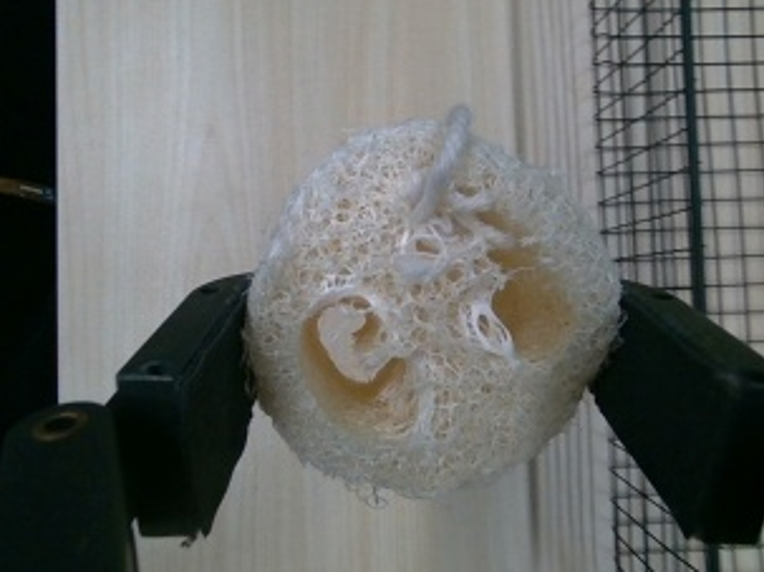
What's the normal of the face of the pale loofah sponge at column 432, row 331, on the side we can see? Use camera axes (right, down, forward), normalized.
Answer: (0.03, 0.17, -0.98)
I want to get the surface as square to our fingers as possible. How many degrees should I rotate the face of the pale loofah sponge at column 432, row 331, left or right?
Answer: turn it 1° left
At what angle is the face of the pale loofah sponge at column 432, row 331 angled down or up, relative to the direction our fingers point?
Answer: 10° up
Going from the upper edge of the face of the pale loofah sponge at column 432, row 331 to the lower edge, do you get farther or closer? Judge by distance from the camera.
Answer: farther
